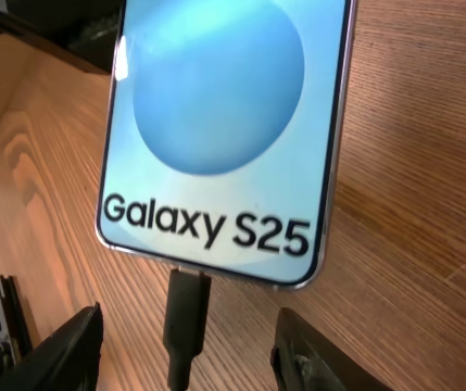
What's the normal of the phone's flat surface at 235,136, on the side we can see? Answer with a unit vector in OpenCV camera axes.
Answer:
(-0.35, -0.06, -0.93)
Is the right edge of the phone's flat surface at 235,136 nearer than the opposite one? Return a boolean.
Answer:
True
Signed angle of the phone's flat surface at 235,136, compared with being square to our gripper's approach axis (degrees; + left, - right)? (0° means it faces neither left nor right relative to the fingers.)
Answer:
30
